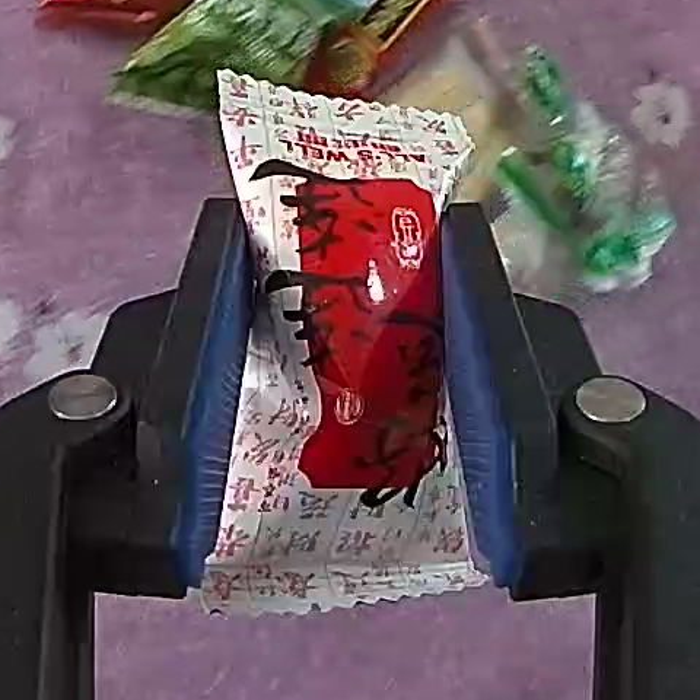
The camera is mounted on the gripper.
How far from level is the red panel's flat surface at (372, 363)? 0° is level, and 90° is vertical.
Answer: 17 deg.
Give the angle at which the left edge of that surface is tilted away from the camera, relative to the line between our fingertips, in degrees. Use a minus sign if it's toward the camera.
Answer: -7
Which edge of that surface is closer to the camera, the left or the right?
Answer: Left.
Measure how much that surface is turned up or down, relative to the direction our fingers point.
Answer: Up by 32 deg.
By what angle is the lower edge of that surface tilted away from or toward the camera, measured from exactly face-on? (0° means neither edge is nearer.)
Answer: Away by 7 deg.
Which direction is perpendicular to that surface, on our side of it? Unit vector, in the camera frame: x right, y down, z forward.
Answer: (0.15, 0.10, -0.98)
